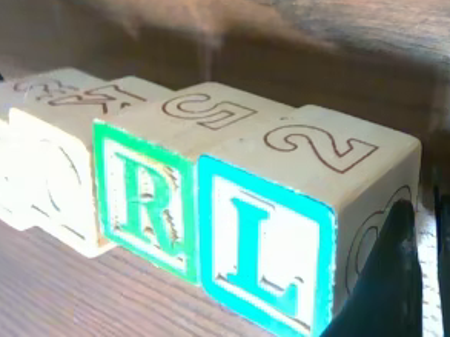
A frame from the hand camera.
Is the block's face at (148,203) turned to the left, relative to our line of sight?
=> yes
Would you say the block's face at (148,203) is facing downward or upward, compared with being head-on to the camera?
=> down
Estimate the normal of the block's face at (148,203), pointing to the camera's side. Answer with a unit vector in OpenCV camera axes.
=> (-0.72, 0.34, -0.61)
